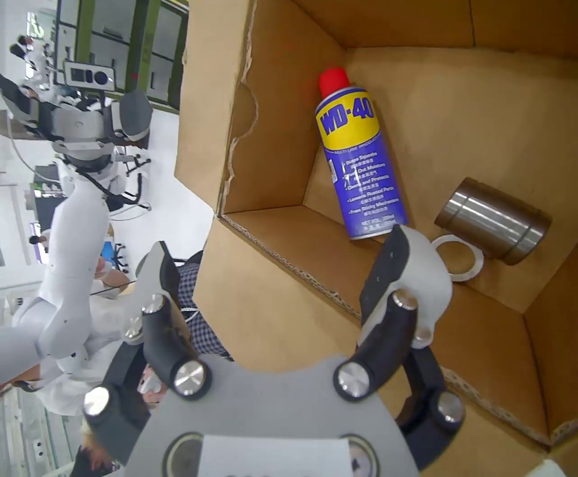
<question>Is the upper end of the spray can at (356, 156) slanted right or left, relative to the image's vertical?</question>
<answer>Left</answer>
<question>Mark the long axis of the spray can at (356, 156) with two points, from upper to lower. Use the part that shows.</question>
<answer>(332, 67) and (376, 235)</answer>
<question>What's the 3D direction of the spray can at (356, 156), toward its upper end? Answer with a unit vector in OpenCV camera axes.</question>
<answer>(-0.25, -0.97, -0.08)</answer>
